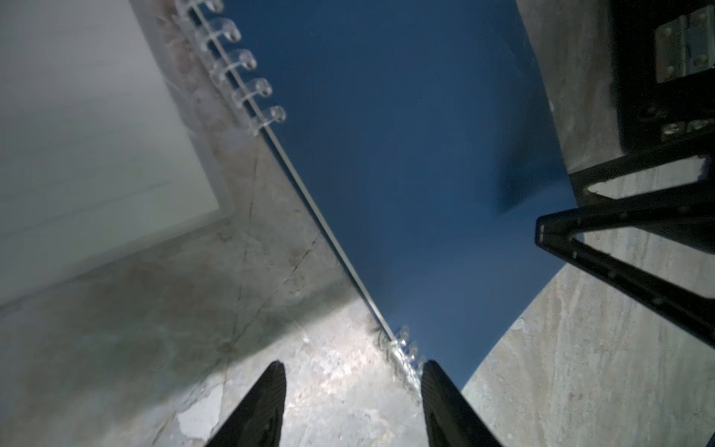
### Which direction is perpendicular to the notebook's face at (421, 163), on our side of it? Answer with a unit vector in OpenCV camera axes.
[0.37, 0.09, -0.93]

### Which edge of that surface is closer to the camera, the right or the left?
The left edge

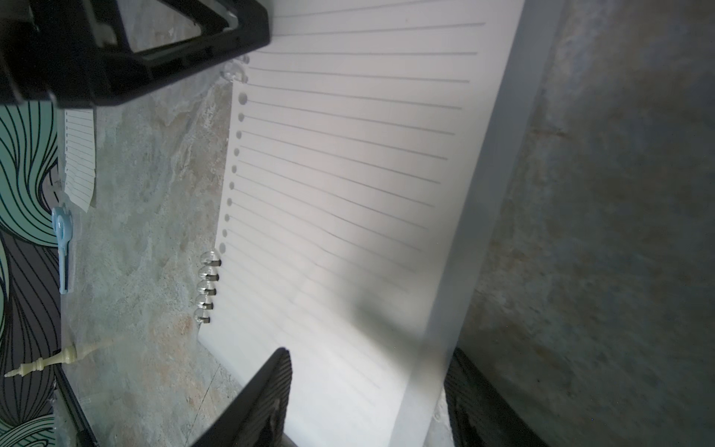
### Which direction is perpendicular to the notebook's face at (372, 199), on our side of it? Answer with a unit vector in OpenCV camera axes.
[-0.52, 0.07, -0.85]

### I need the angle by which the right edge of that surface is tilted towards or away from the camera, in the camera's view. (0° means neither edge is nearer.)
28° towards the camera

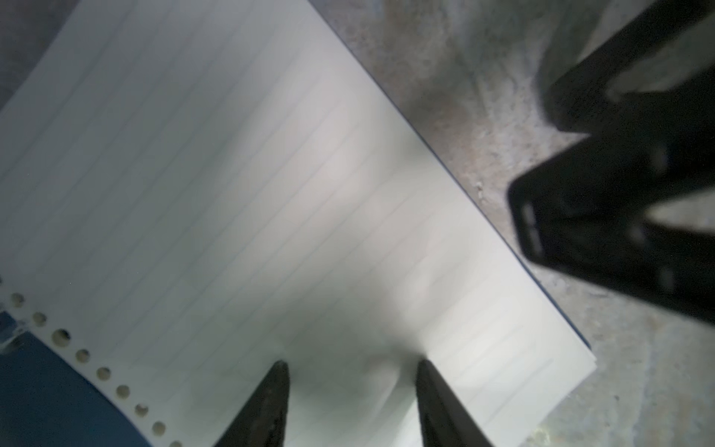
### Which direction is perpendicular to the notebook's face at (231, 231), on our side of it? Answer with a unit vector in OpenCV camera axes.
[0.01, 0.17, -0.99]

